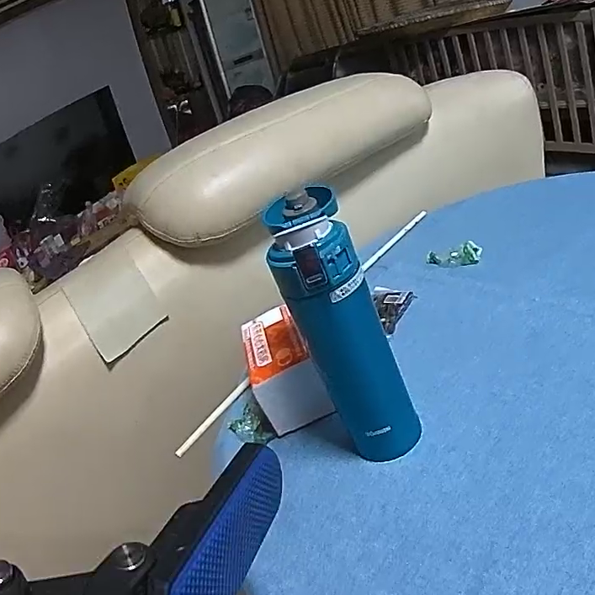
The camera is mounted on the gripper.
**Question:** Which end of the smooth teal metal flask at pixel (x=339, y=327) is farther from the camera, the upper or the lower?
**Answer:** Lower.

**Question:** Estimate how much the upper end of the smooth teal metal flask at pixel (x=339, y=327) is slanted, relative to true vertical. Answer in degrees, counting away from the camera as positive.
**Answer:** 0

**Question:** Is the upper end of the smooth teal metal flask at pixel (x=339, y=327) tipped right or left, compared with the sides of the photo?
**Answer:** Left.

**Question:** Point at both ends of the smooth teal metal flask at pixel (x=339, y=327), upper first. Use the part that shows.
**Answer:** (x=290, y=193) and (x=396, y=458)

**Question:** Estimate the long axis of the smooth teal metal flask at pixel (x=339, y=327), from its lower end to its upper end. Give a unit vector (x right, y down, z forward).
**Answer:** x=-0.35, y=-0.83, z=-0.43

